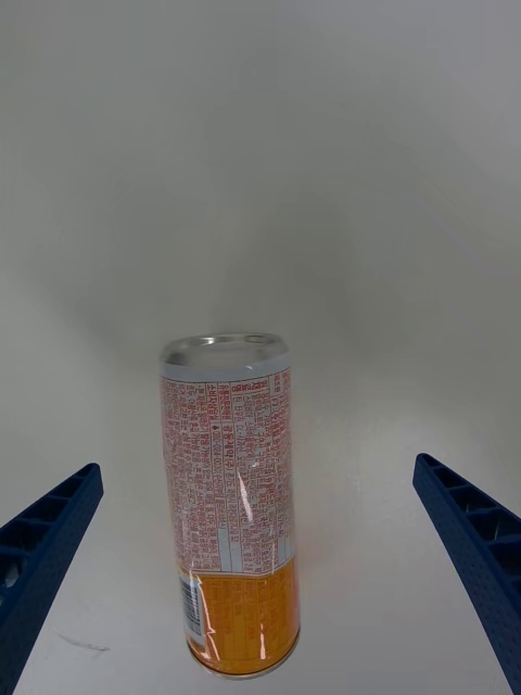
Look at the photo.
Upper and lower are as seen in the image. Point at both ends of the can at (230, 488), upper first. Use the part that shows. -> (219, 334) and (244, 678)
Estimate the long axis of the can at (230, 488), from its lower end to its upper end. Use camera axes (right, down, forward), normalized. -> [-0.06, -0.98, -0.17]
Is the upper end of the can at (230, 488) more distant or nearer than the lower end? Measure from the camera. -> Nearer.
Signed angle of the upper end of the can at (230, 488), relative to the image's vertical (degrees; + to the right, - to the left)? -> -4
